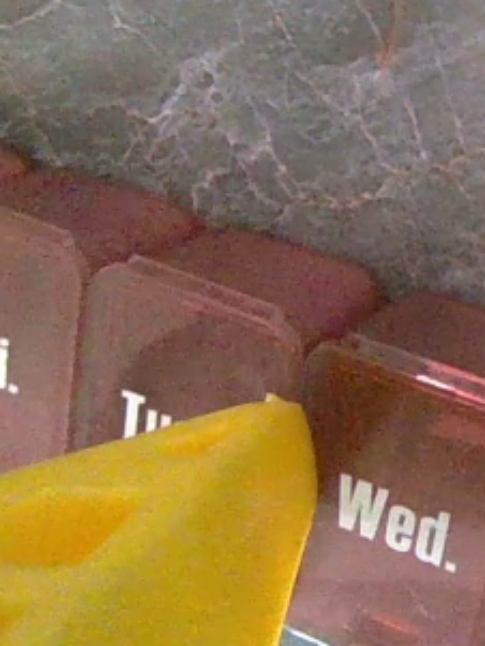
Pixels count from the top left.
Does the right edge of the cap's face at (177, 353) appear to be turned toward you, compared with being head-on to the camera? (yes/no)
Yes.
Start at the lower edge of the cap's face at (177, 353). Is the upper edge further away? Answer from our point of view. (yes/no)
No.
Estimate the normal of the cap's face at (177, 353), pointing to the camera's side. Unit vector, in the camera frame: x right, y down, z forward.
[-0.57, 0.35, -0.74]
